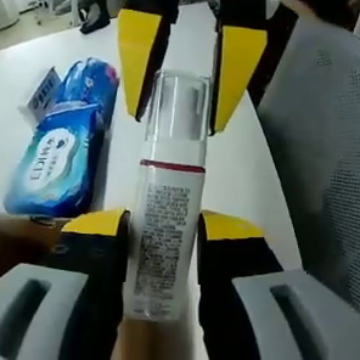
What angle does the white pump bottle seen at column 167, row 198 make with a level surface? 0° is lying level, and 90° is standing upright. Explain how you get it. Ends: upper column 183, row 71; lower column 149, row 321
Axis, lower to upper (right, down, forward): (0.12, -0.99, 0.02)
Up: (-0.14, -0.52, -0.84)
Result: 29 degrees.
